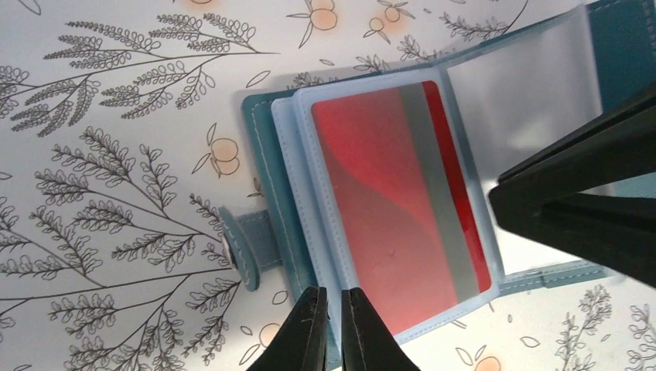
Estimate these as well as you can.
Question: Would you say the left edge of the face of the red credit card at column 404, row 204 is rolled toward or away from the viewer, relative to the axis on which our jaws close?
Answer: Toward.

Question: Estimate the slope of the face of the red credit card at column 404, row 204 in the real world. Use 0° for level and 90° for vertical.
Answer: 5°.

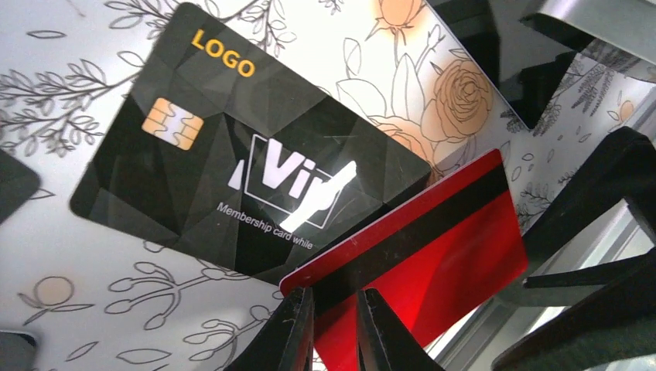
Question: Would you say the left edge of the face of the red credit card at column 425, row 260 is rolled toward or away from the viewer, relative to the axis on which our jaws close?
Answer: Toward.

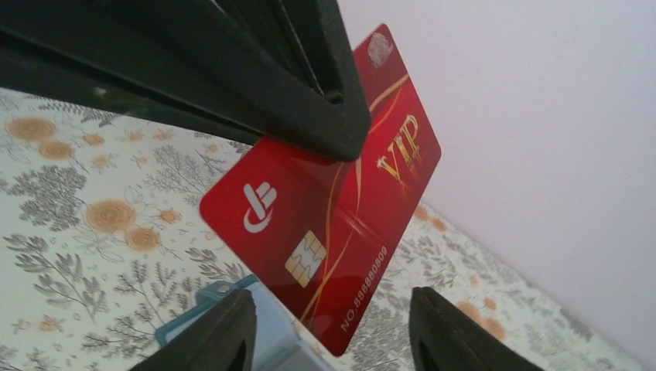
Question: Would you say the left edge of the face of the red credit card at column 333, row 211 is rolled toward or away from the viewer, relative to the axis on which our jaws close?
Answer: Toward.

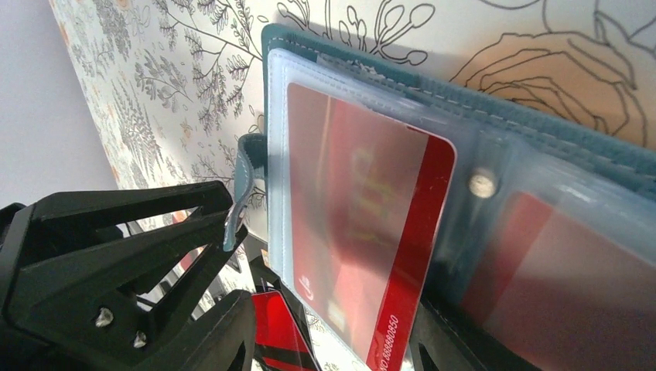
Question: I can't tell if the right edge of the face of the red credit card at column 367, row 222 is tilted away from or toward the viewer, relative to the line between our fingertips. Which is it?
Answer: Toward.

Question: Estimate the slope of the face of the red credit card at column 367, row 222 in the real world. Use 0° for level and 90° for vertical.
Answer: 2°.

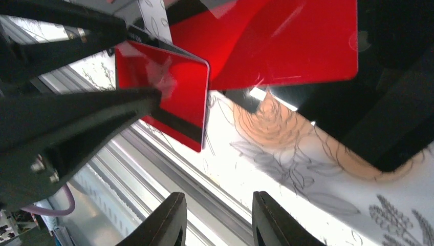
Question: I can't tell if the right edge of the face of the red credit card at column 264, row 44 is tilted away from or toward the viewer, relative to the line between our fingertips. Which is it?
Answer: Toward.

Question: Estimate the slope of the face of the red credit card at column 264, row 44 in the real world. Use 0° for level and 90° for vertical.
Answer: 1°.

